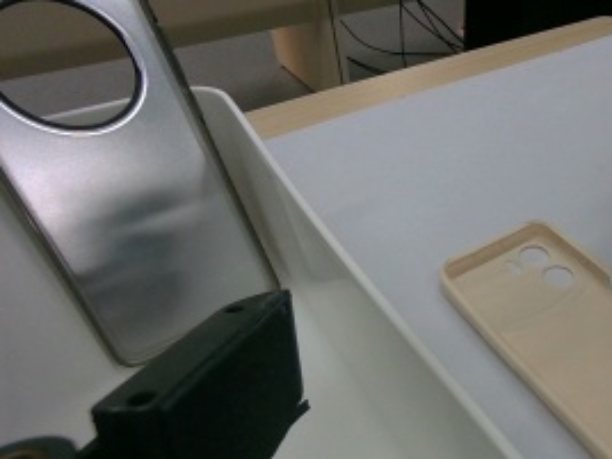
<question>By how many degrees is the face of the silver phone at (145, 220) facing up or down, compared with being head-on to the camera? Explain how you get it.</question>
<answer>Normal (right, down, forward): (0.28, 0.01, -0.96)
Result: 0 degrees</answer>
